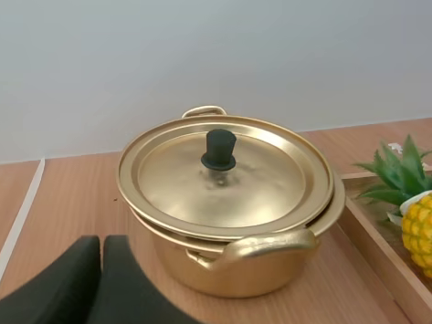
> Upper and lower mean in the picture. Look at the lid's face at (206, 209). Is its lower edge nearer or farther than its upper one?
Nearer
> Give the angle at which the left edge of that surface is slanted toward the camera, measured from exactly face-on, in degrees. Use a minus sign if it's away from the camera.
-1
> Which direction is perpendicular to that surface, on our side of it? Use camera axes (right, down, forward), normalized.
x=0.00, y=-0.82, z=-0.57
